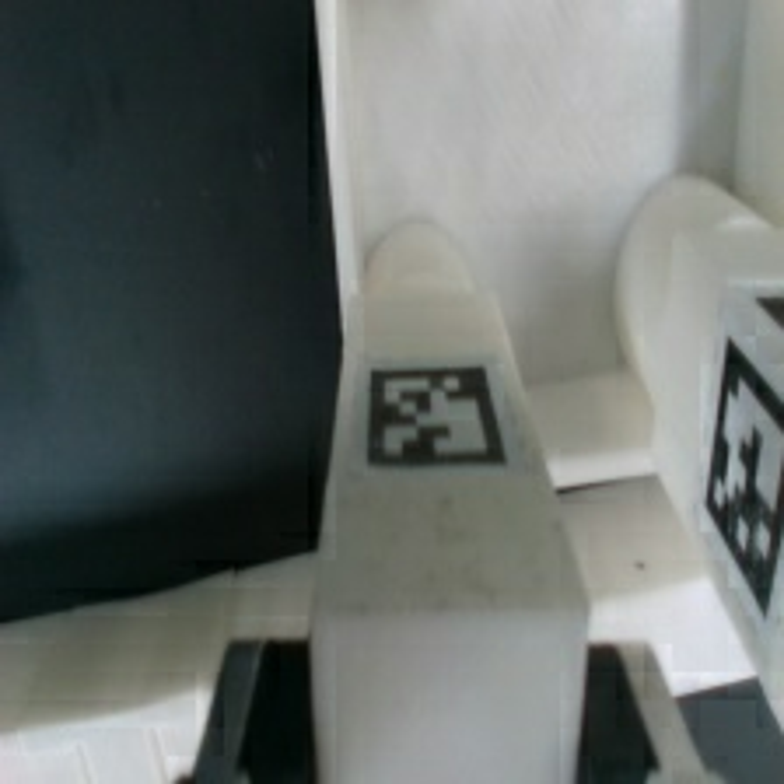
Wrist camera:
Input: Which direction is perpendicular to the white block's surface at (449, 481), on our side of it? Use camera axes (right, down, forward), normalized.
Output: x=-0.02, y=-0.88, z=-0.47
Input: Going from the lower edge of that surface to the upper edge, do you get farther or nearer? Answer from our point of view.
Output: Farther.
